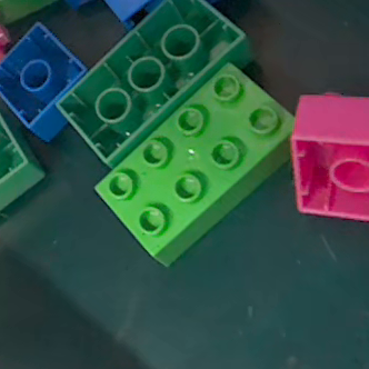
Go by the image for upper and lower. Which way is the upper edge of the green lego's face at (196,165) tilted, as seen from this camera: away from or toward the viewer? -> Away
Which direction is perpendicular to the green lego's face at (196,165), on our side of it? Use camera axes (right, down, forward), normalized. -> x=-0.23, y=-0.22, z=-0.95
